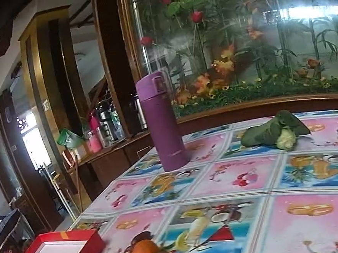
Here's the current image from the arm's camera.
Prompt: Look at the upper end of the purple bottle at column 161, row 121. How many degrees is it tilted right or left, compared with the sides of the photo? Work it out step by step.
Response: Ends: upper column 148, row 74; lower column 178, row 168
Result: Left by 18 degrees.

